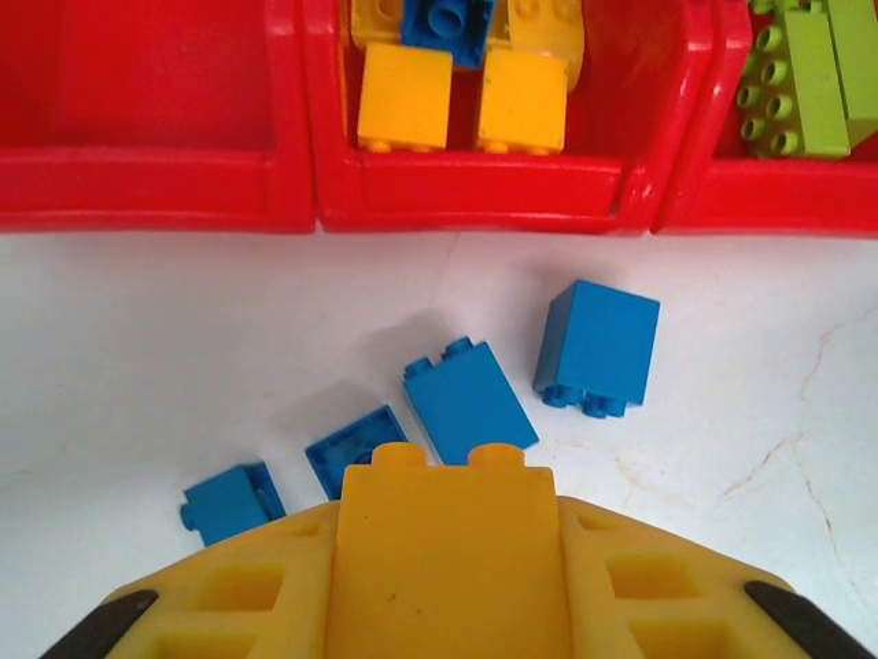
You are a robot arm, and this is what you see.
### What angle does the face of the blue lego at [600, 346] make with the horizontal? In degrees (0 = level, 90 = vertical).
0°

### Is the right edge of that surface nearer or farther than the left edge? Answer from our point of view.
farther

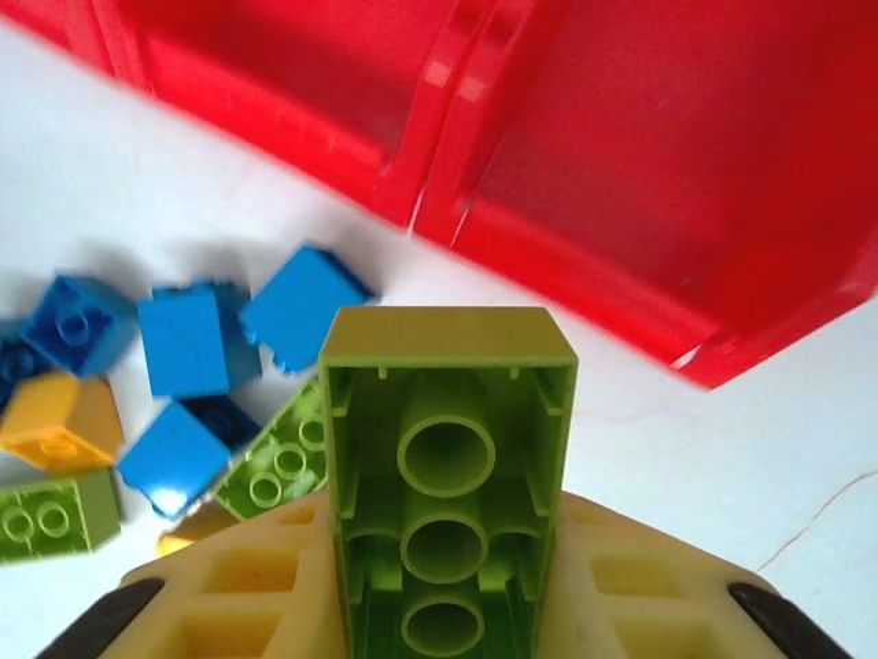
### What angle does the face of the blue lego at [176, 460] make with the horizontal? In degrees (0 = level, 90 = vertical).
1°

